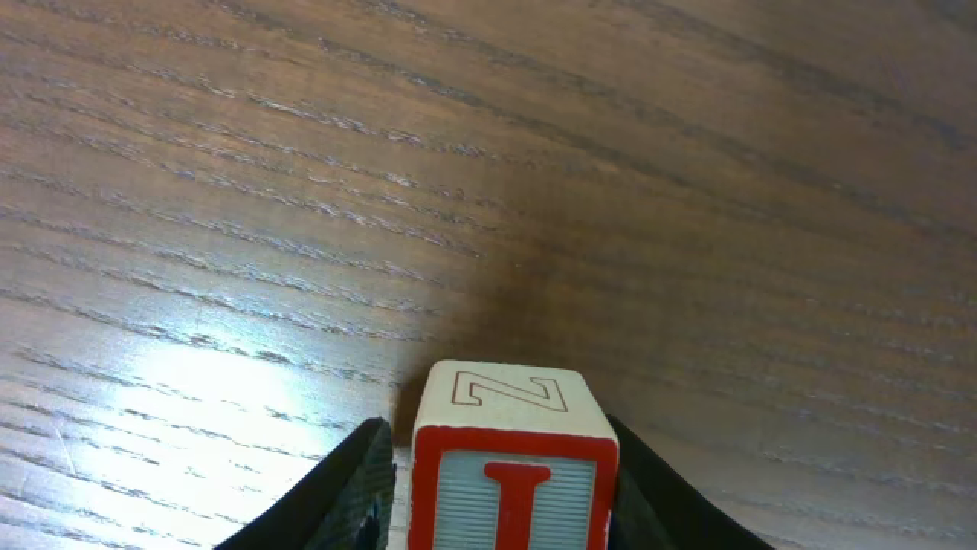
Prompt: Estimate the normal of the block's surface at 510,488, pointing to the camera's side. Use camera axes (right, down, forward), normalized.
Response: [0.02, 0.12, -0.99]

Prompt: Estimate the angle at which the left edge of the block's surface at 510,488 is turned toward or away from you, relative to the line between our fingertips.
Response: 1° toward.

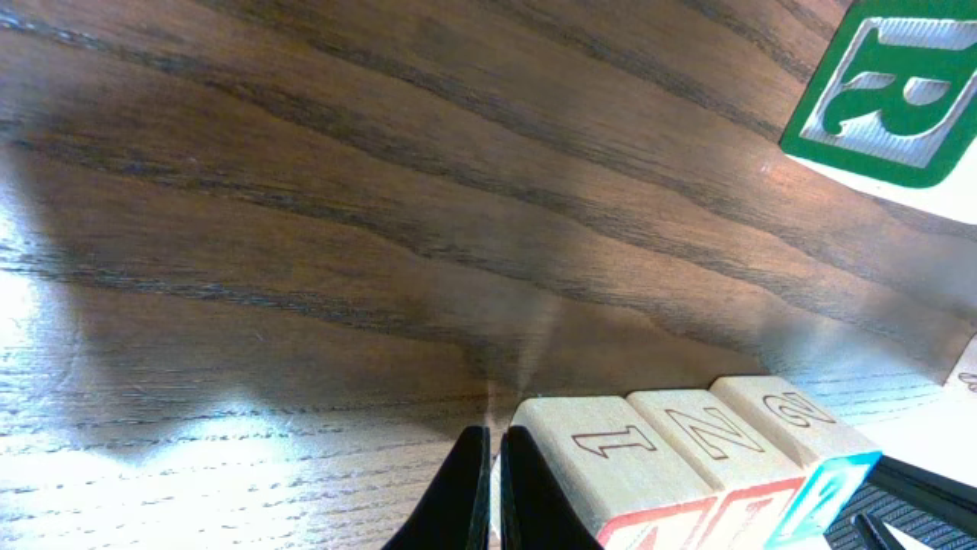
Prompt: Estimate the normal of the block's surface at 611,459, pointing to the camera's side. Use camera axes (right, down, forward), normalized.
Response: [0.24, -0.91, -0.33]

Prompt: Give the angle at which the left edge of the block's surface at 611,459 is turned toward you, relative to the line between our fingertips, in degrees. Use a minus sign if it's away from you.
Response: 14

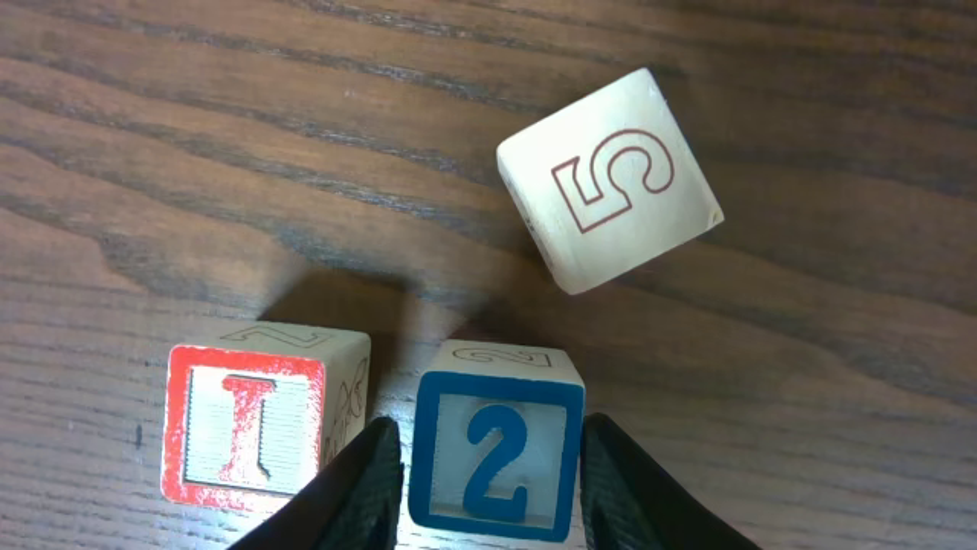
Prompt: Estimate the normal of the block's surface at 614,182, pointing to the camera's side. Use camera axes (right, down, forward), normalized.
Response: [-0.07, 0.05, -1.00]

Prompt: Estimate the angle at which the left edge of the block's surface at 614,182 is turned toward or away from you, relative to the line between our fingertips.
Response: 4° away.

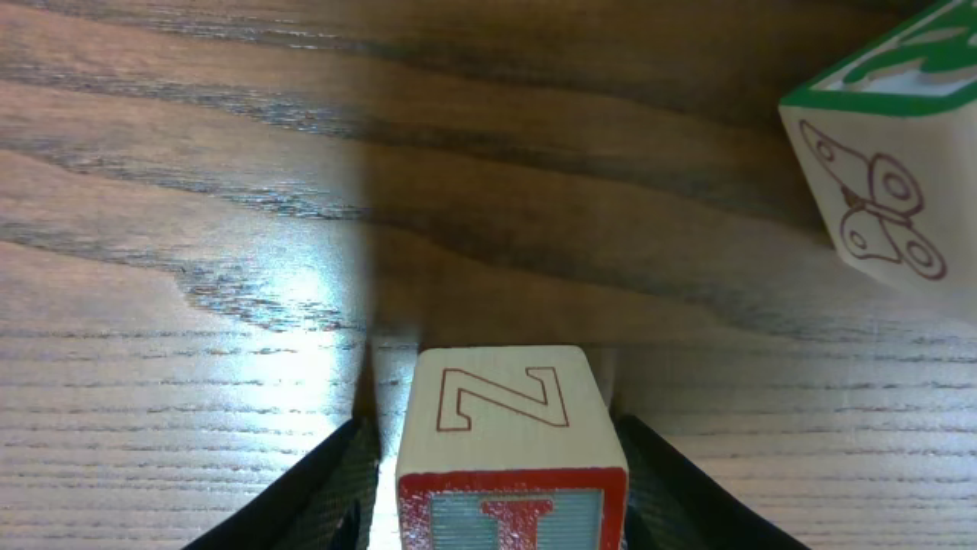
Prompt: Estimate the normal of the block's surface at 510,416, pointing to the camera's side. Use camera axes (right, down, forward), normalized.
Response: [0.00, -0.92, -0.38]

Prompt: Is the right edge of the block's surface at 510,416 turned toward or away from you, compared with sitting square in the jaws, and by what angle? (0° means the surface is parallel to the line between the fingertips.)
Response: 1° toward.

